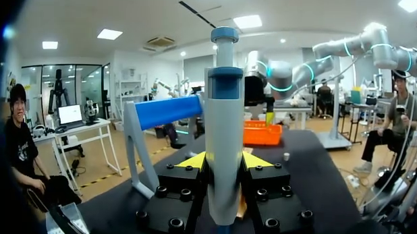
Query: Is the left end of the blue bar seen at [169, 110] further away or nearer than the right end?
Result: nearer
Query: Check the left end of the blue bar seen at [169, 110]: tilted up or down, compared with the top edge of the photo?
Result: down
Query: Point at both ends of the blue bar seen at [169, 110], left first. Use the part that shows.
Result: [137, 117] and [200, 104]
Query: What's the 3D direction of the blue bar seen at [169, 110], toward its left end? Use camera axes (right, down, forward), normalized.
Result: (-0.55, 0.19, -0.82)
